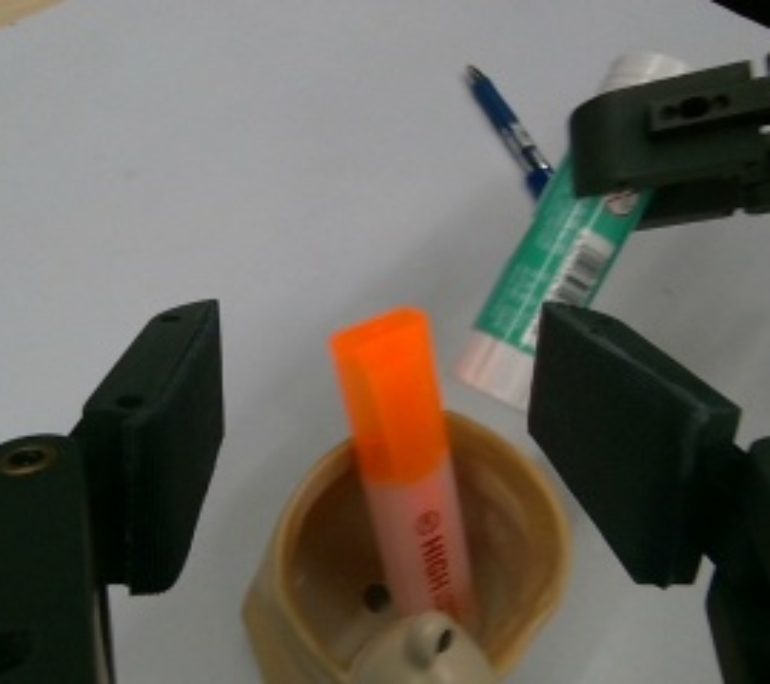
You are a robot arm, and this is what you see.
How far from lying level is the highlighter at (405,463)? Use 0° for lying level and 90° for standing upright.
52°
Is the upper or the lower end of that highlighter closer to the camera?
the upper end
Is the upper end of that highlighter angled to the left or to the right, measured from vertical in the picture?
to the left
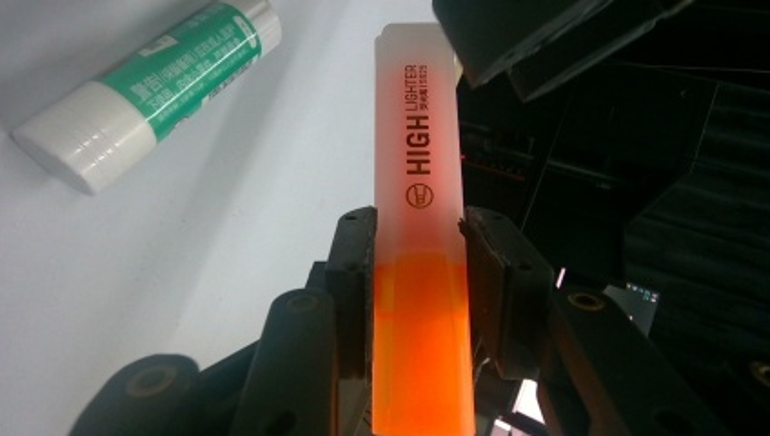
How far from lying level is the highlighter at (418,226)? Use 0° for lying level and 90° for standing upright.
25°
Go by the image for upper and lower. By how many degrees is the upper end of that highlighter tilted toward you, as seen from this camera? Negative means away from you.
-17
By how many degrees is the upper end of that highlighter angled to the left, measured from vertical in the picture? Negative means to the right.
3
